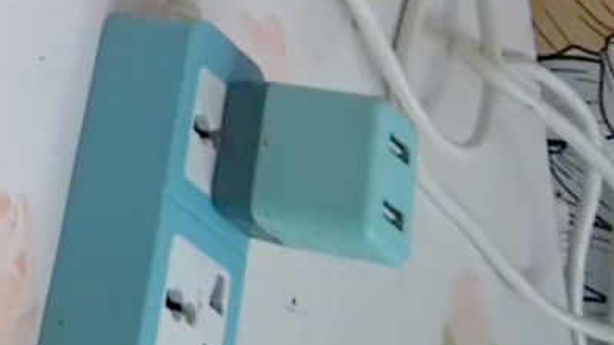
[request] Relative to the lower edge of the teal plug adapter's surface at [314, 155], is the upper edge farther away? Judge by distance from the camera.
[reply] yes
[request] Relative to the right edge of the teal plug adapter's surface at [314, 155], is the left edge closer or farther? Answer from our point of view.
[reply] farther
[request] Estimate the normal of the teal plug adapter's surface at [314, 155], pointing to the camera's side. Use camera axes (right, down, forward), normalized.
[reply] x=-0.39, y=-0.35, z=-0.85
